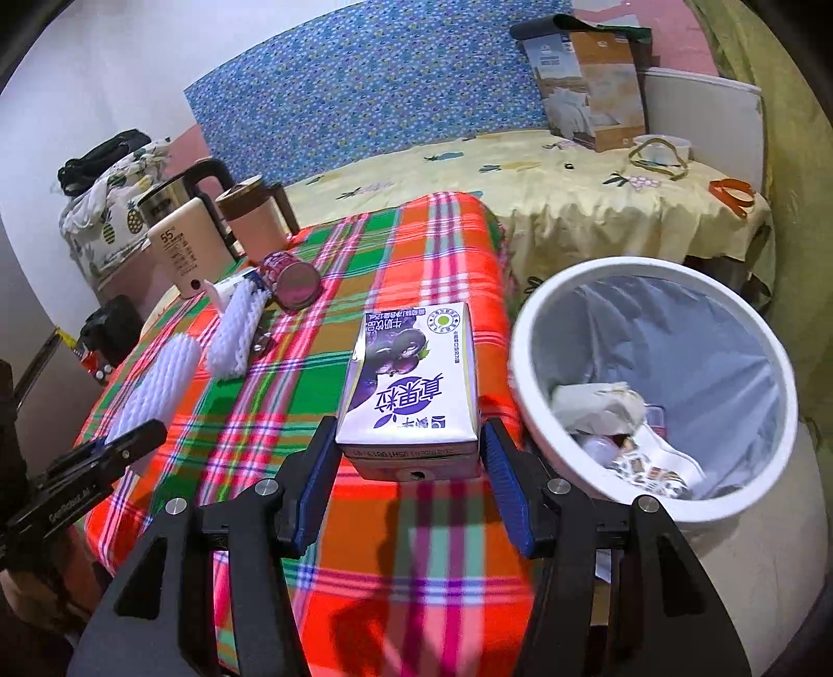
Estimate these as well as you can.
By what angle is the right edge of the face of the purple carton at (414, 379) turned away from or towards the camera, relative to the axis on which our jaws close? Towards by 12 deg
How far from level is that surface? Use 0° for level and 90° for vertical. 4 deg
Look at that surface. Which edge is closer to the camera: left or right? Right
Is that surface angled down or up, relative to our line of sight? Up
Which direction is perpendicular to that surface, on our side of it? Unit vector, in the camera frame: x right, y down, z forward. (-0.18, -0.71, -0.68)
